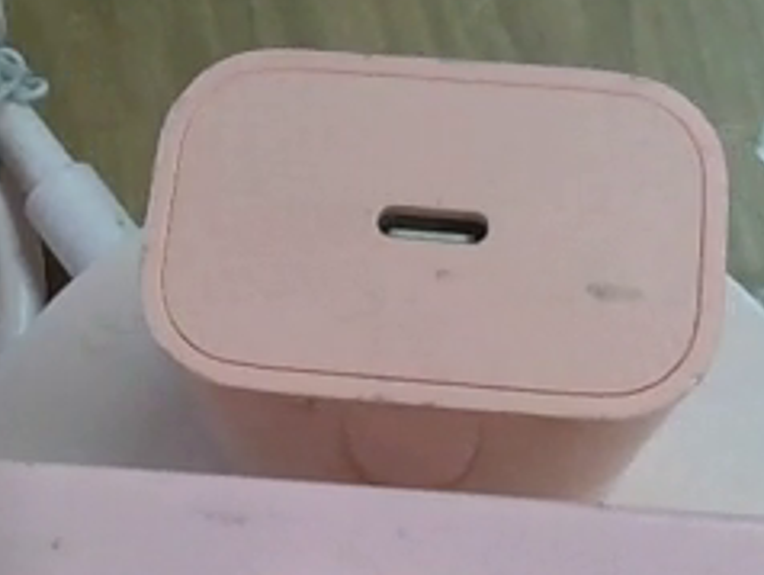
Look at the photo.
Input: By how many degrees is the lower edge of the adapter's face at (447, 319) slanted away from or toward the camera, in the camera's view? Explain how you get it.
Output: Normal (right, down, forward): x=0.00, y=-0.38, z=-0.92
Result: Toward by 21 degrees
